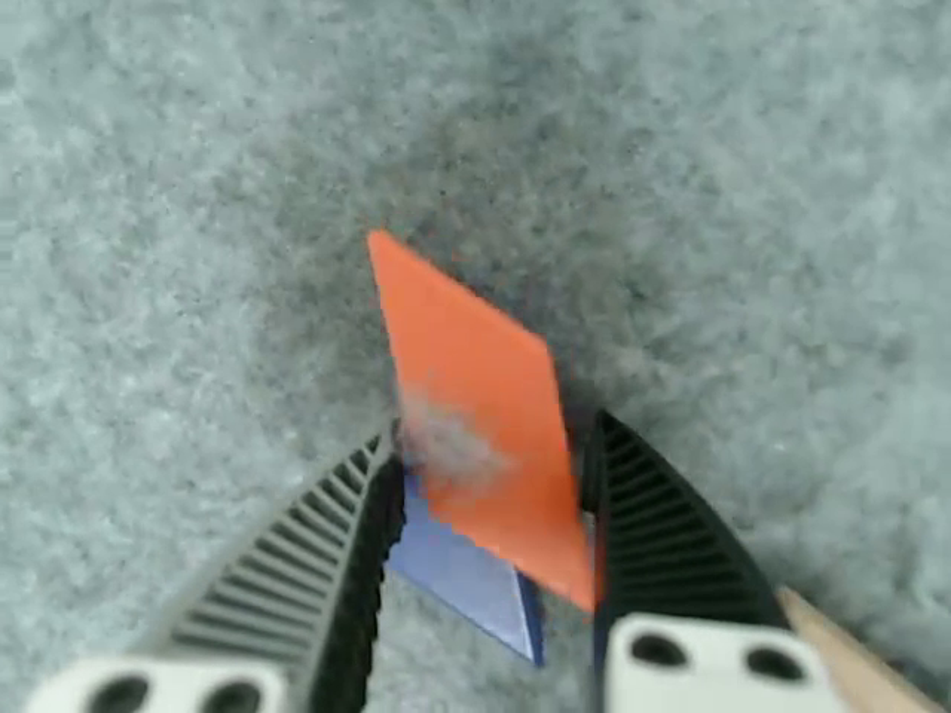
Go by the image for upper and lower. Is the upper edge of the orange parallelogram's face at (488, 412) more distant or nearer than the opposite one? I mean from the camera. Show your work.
Normal (right, down, forward): x=-0.15, y=0.33, z=-0.93
Result: Nearer
